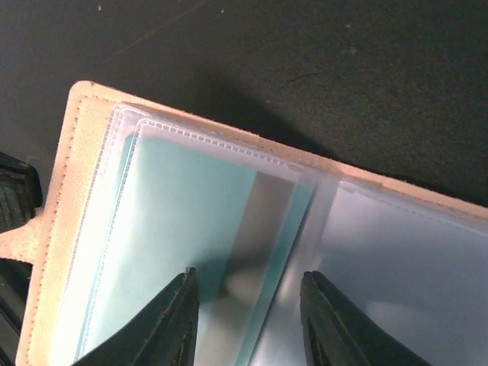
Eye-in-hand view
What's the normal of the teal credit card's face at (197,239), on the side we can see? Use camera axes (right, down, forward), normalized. (-0.01, 0.12, -0.99)
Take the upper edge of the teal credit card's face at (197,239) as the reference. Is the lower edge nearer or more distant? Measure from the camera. more distant
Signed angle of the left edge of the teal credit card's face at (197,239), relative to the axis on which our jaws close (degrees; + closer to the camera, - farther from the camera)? 0
